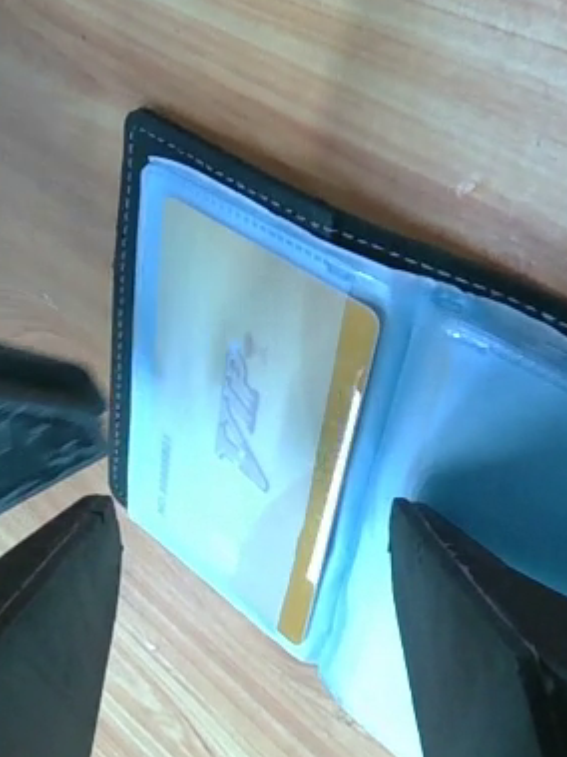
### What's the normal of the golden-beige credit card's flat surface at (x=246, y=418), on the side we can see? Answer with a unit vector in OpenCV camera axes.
x=-0.67, y=0.31, z=-0.68

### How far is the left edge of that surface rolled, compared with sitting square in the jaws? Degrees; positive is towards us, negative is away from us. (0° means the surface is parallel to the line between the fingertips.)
-42

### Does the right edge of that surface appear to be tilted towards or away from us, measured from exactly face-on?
Towards

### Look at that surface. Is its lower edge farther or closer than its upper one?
Farther

